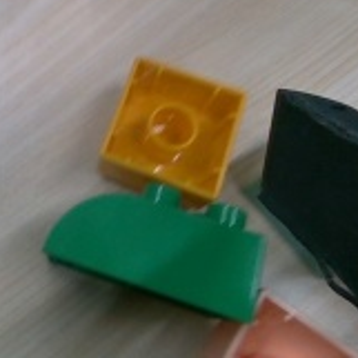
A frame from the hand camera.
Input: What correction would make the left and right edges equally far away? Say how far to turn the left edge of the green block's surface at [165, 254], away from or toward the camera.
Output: Turn it 9° away from the camera
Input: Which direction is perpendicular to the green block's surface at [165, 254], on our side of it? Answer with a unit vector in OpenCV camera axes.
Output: (0.18, -0.23, -0.96)
